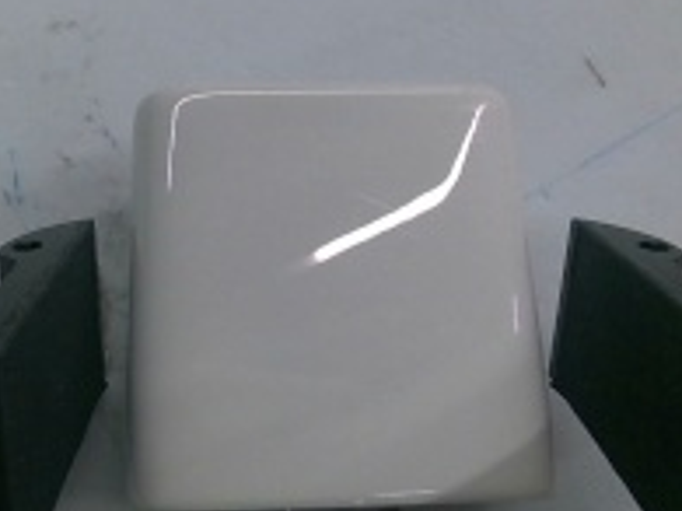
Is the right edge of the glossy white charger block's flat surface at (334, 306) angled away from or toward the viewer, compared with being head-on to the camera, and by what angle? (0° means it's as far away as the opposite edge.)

Away from the viewer by 7°

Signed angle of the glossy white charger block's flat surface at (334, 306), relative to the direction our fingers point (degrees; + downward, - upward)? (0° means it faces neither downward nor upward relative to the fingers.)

-28

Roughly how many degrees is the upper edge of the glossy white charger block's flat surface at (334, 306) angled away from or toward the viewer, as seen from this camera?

Away from the viewer by 8°

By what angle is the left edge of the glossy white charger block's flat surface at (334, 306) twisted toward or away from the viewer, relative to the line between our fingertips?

Toward the viewer by 2°

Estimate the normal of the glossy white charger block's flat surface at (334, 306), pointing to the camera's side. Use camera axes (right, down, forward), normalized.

[0.14, -0.20, -0.97]

